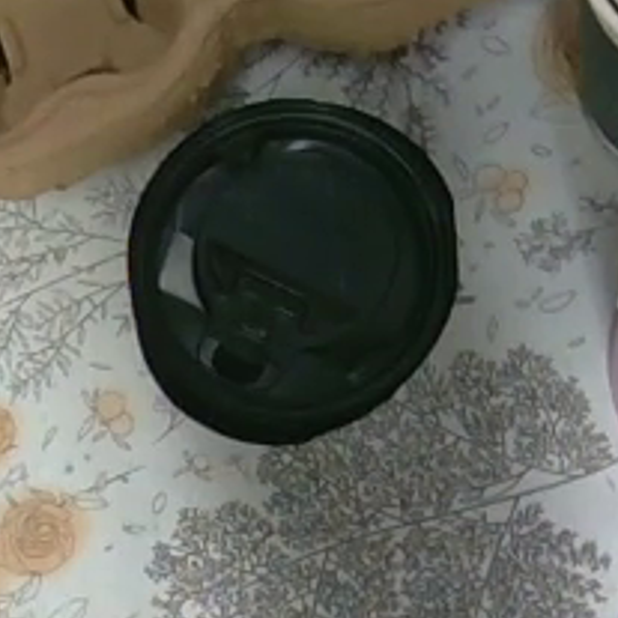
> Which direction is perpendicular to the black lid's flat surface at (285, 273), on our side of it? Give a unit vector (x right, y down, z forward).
x=-0.07, y=-0.03, z=-1.00
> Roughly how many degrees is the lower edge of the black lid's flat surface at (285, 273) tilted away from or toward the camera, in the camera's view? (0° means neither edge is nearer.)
3° toward
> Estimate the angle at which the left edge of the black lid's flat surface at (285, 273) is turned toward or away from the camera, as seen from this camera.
5° away
